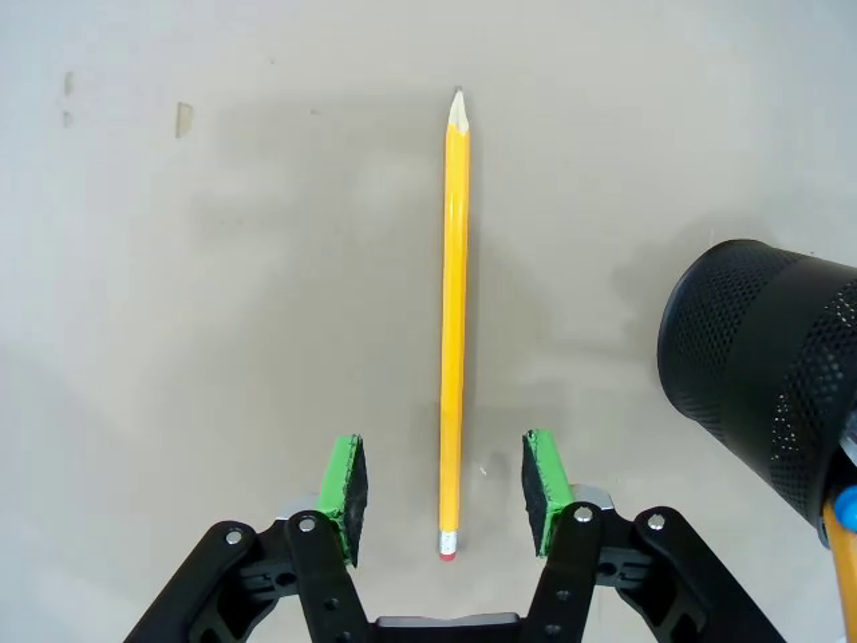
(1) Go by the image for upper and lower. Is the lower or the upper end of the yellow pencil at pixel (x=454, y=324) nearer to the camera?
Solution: upper
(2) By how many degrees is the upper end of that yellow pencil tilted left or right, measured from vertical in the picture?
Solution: right by 2 deg
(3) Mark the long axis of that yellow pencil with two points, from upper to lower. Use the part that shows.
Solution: (x=458, y=89) and (x=445, y=560)
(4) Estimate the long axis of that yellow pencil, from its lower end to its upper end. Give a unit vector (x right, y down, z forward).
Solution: (0.01, -0.97, -0.25)
